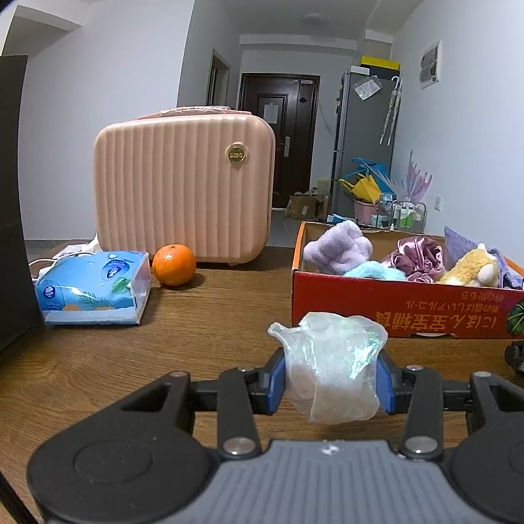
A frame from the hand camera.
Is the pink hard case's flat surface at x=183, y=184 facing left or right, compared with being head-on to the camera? Left
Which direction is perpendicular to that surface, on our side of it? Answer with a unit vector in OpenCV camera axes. x=-0.08, y=0.34, z=-0.93
